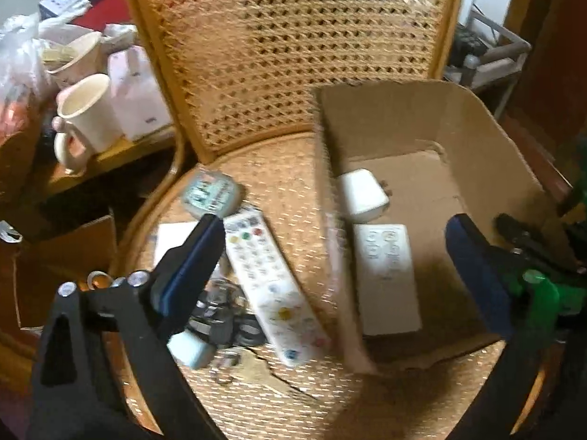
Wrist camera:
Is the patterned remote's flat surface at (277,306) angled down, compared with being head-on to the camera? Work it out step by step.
Normal (right, down, forward): x=-0.04, y=-0.46, z=-0.89
Result: no
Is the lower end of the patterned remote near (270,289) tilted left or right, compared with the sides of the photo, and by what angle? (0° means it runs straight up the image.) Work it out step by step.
Ends: lower (311,361); upper (235,214)
Result: 27° right
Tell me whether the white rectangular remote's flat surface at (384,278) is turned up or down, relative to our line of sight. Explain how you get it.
Normal (right, down, forward): x=-0.03, y=-0.51, z=-0.86
Result: up
